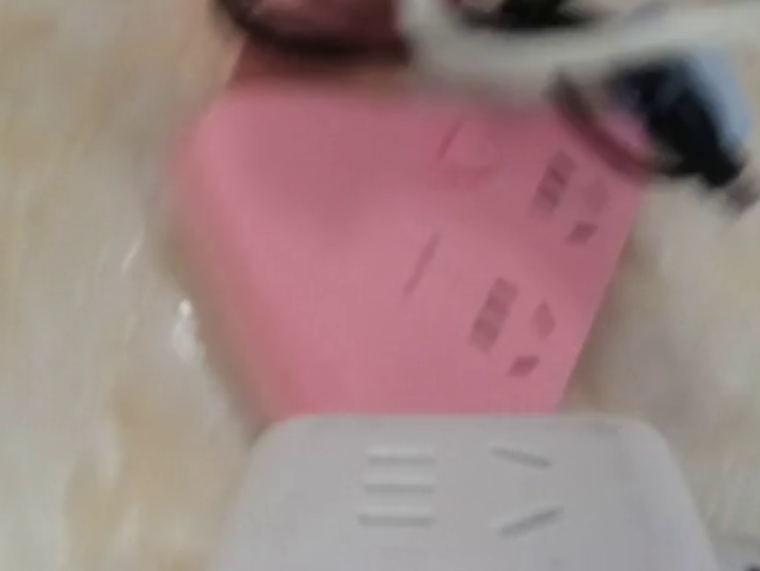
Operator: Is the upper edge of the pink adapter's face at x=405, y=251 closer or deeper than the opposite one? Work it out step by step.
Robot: Normal (right, down, forward): (0.44, -0.12, -0.89)
Result: Deeper
